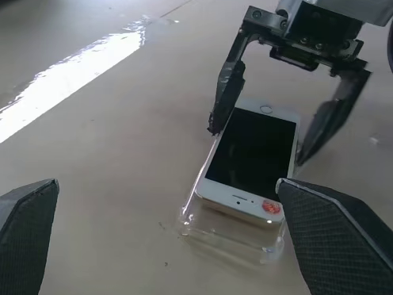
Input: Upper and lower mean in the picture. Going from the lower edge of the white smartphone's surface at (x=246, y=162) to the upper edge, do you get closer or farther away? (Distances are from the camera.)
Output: farther away
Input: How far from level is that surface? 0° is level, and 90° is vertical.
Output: 3°
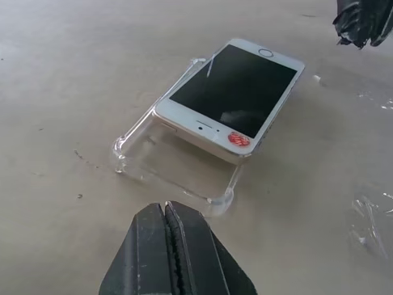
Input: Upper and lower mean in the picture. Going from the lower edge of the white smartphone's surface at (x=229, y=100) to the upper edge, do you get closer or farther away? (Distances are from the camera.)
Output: farther away
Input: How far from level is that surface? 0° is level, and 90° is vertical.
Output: 2°
